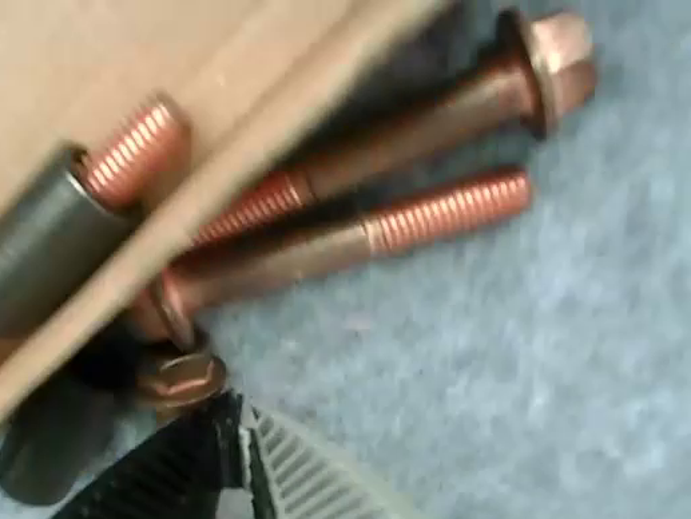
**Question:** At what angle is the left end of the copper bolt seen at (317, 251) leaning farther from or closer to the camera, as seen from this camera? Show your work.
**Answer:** Ends: left (121, 308); right (531, 189)
Axis, right to left (right, down, forward): [-0.96, 0.27, 0.01]
Result: 3 degrees farther from the camera

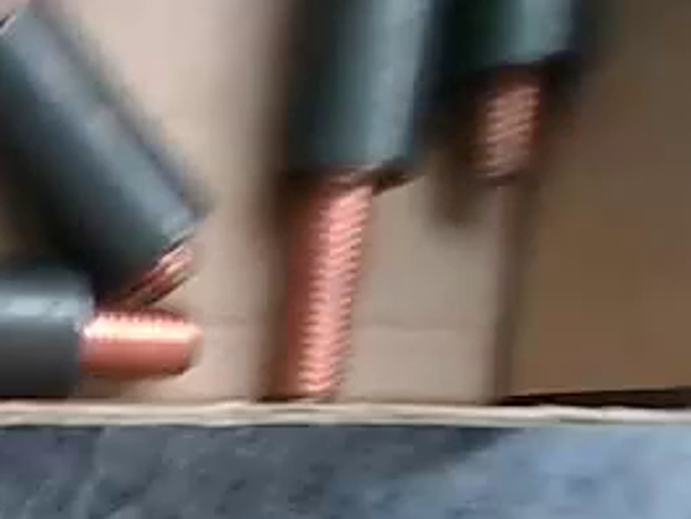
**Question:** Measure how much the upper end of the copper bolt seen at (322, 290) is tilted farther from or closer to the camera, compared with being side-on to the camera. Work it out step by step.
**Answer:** Ends: upper (333, 176); lower (311, 399)
Axis, lower to upper (right, down, forward): [0.06, -1.00, 0.01]
Result: 1 degree closer to the camera

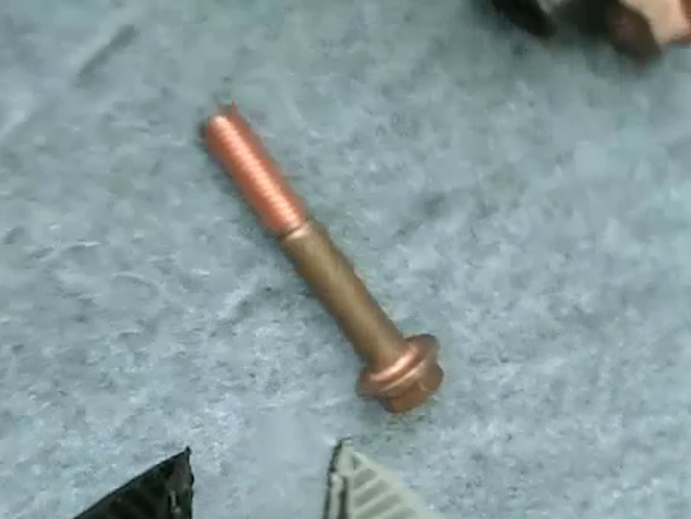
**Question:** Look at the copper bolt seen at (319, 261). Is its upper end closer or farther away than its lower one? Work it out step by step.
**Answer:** Ends: upper (212, 115); lower (423, 402)
Axis, lower to upper (right, down, forward): [-0.58, -0.79, -0.21]
Result: closer

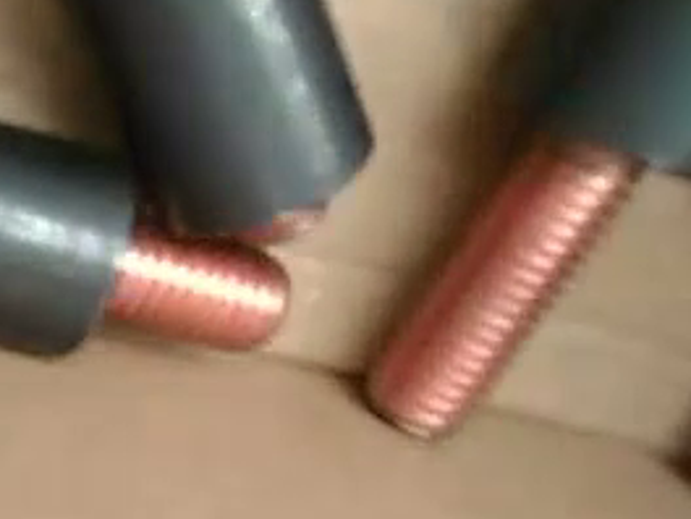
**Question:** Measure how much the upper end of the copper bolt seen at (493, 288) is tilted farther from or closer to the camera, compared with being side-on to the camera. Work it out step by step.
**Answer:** Ends: upper (604, 144); lower (389, 422)
Axis, lower to upper (right, down, forward): [0.54, -0.83, -0.17]
Result: 8 degrees closer to the camera

